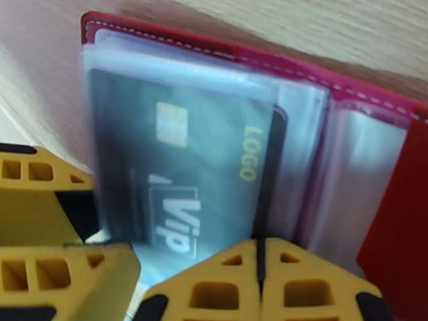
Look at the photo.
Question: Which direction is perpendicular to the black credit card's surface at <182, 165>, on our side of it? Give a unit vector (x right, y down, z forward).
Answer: (-0.44, 0.45, -0.78)

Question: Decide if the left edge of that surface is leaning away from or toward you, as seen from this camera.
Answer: away

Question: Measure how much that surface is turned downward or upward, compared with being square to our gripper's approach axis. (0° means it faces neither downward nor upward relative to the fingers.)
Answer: 11° up

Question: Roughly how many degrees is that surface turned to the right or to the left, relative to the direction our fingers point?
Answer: 19° left

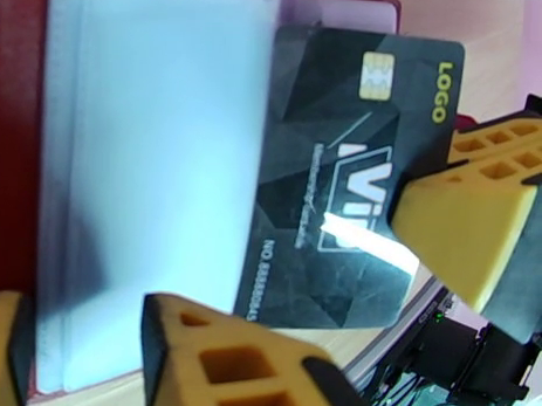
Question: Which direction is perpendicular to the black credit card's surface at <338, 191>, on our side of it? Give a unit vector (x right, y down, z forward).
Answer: (0.06, 0.38, -0.92)

